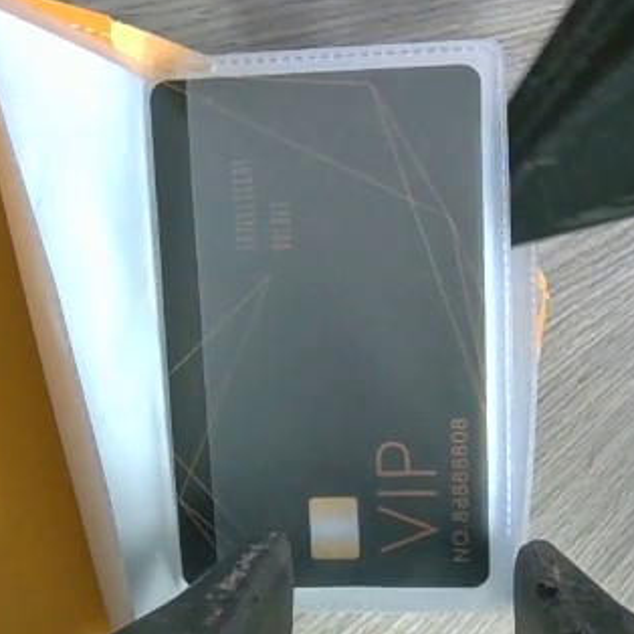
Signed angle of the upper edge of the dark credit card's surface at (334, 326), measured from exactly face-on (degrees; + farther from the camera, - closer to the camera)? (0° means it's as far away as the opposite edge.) -1
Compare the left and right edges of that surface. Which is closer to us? Right
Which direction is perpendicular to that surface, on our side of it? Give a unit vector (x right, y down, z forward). x=-0.18, y=0.01, z=-0.98
